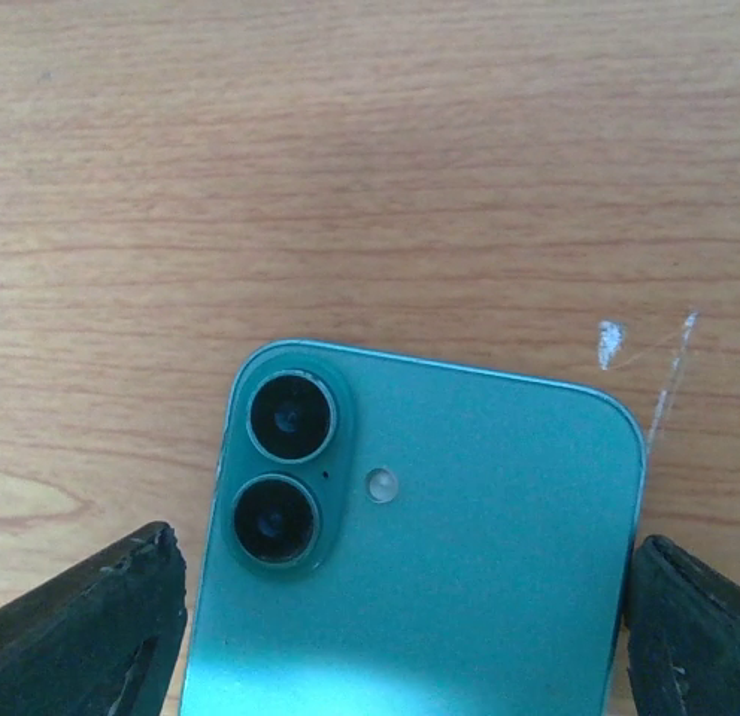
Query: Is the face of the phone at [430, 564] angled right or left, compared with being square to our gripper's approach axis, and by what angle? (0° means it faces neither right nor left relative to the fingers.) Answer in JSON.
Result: {"direction": "left", "degrees": 7}
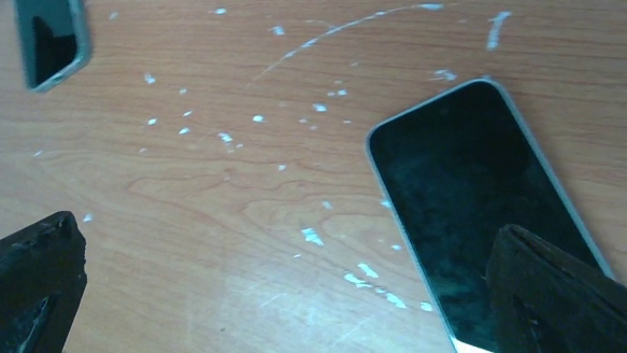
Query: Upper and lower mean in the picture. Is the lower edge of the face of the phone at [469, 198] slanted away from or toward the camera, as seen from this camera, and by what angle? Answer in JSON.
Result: {"direction": "away", "degrees": 5}
